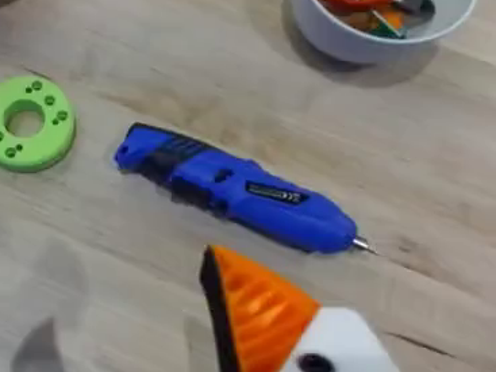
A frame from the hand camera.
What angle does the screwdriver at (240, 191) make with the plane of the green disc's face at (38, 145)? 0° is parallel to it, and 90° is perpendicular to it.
2 degrees

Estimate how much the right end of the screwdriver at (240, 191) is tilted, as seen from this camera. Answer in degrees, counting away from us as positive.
5

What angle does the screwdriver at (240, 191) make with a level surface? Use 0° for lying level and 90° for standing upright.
2 degrees

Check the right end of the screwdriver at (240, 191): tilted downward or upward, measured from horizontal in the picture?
downward

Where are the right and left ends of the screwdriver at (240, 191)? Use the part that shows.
(374, 253) and (123, 138)

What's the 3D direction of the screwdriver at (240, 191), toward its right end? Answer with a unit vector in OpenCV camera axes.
x=0.89, y=0.44, z=0.10

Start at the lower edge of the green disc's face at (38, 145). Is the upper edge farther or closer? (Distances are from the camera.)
farther

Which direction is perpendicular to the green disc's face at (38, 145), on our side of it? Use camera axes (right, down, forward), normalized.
x=0.31, y=-0.33, z=-0.89

